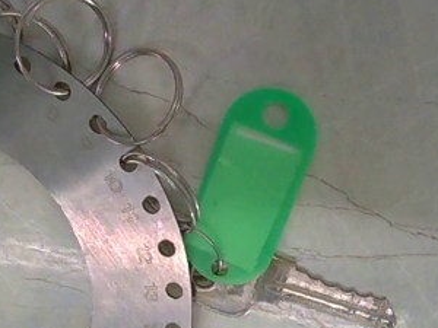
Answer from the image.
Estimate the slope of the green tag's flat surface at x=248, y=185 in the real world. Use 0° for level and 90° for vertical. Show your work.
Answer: Normal (right, down, forward): x=-0.12, y=0.19, z=-0.97
Up: x=-0.15, y=0.22, z=-0.96
Result: 2 degrees.
